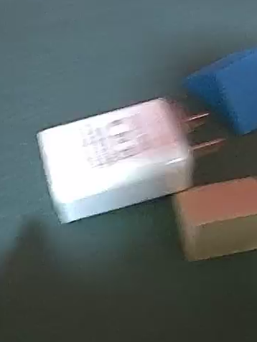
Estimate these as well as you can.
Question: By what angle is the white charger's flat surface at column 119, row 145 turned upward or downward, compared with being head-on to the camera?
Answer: up by 34 degrees

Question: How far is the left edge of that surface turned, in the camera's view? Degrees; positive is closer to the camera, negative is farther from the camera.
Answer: -6

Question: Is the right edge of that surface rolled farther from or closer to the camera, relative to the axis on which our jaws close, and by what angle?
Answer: closer by 3 degrees

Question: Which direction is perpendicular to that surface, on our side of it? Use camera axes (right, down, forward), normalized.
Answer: (-0.08, -0.51, -0.86)

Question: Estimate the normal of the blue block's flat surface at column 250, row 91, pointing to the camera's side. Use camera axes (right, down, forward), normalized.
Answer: (0.35, 0.12, -0.93)

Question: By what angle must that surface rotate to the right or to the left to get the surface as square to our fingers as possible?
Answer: turn it left by 22 degrees

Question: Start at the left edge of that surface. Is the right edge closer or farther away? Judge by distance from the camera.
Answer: farther away

